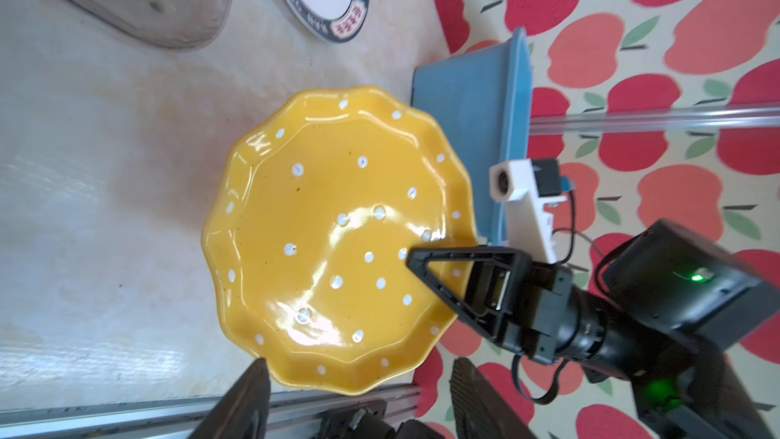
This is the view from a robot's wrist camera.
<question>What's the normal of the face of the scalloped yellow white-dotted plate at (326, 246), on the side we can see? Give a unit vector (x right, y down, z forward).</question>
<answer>[0.43, 0.08, -0.90]</answer>
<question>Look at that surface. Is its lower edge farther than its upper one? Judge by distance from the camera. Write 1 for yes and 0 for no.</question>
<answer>1</answer>
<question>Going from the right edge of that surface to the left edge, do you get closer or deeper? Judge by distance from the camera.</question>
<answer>closer</answer>
